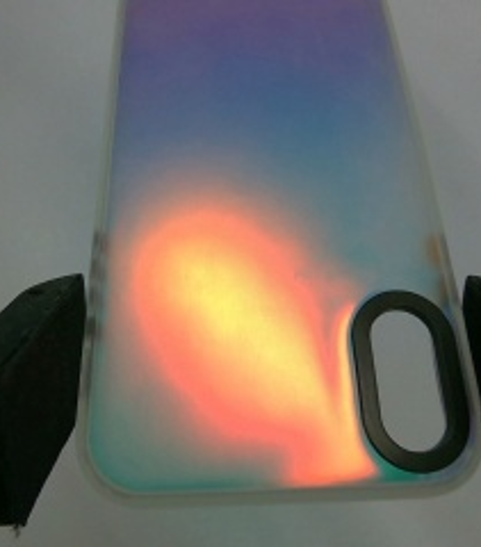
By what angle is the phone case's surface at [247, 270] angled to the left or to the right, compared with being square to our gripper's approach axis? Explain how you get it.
Normal (right, down, forward): x=-0.03, y=-0.39, z=-0.92
Fingers: x=-0.03, y=-0.31, z=0.95
Result: 5 deg left
